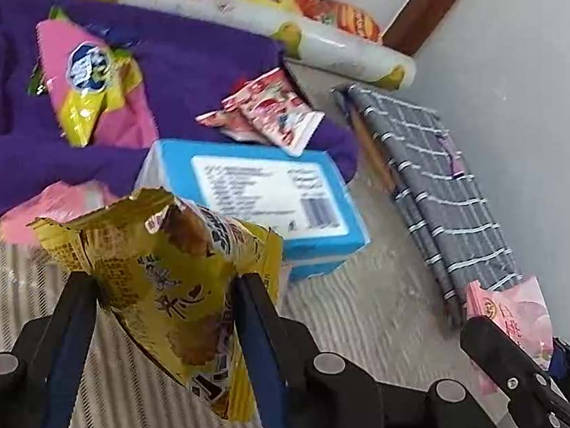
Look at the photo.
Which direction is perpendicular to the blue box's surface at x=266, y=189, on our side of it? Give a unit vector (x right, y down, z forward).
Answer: (0.55, -0.53, -0.65)
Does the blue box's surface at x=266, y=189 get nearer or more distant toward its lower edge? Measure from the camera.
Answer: Nearer
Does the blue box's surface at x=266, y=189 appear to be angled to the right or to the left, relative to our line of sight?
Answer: To the right
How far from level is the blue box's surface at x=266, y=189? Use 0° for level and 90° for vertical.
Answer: 1°
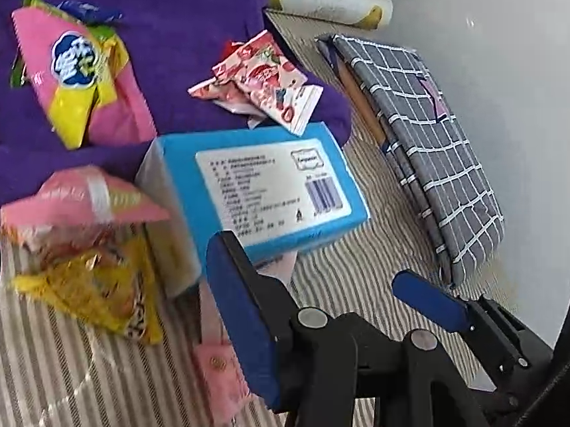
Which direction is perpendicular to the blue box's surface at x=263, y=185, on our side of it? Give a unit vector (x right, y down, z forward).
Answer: (0.57, -0.42, -0.71)
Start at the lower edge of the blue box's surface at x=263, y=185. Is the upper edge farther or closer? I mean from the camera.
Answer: Farther
